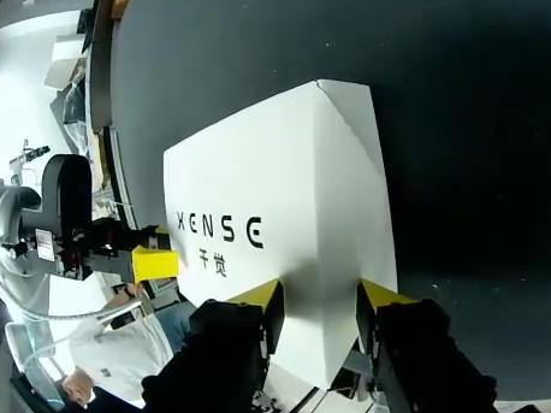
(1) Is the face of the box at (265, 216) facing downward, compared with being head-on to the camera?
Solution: yep
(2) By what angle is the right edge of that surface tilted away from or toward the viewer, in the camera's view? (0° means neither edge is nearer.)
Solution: 52° toward
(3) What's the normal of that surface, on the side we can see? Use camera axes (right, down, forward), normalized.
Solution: [-0.75, 0.13, -0.65]
